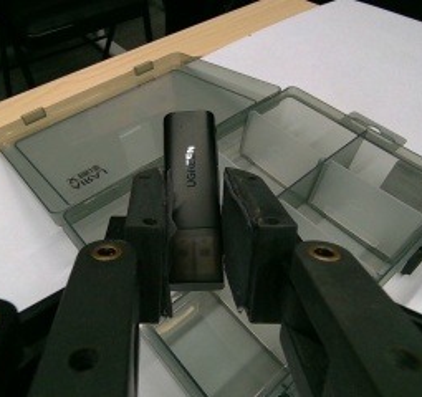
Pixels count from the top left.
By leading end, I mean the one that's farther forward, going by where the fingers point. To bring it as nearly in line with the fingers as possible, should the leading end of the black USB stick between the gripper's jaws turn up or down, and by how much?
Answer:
turn it 52° down
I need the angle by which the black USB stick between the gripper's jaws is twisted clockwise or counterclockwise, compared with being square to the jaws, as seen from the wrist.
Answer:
4° counterclockwise
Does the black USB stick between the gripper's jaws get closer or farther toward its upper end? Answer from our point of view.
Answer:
farther
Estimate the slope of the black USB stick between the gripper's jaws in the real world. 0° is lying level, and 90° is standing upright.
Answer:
19°
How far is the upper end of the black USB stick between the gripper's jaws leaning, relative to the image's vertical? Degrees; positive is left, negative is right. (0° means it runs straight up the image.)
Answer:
5
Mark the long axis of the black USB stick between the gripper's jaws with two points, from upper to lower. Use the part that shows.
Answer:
(186, 112) and (200, 289)
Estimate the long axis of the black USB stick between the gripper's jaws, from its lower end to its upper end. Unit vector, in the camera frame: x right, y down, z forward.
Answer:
x=-0.09, y=-0.93, z=0.35
